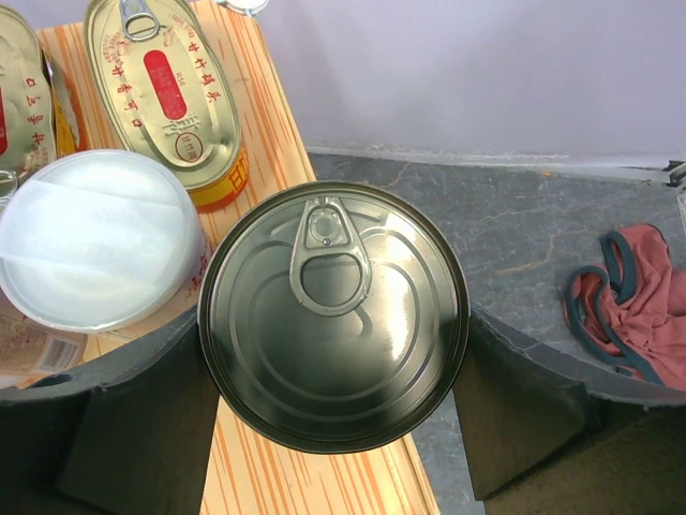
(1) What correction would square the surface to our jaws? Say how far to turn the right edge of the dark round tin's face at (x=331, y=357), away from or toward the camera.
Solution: turn it 3° toward the camera
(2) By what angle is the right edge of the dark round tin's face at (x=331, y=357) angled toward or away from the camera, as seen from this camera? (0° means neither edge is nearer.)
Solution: 2° away from the camera
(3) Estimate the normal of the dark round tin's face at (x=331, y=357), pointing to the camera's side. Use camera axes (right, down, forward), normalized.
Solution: x=0.05, y=-0.10, z=-0.99
